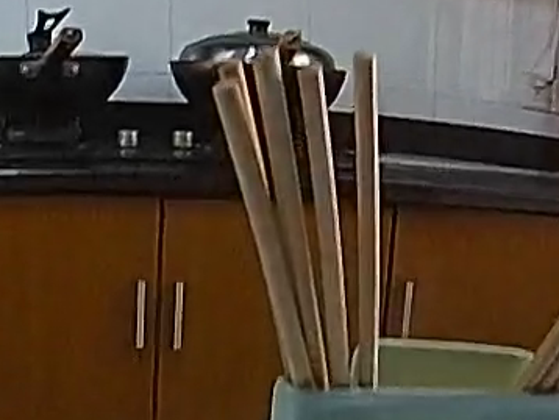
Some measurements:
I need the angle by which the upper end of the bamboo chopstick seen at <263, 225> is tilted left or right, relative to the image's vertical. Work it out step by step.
Ends: upper <222, 68>; lower <301, 384>
Result: 14° left

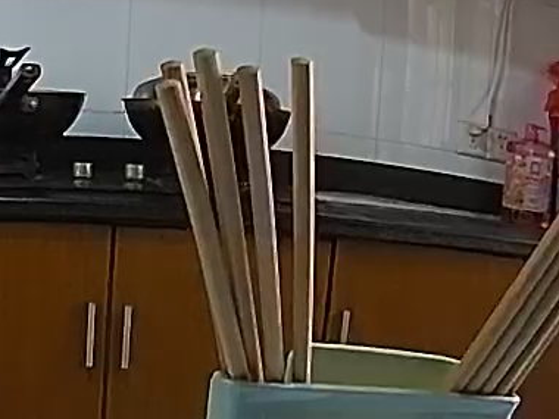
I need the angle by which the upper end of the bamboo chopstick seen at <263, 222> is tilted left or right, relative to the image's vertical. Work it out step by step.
Ends: upper <247, 65>; lower <273, 381>
Result: 5° left

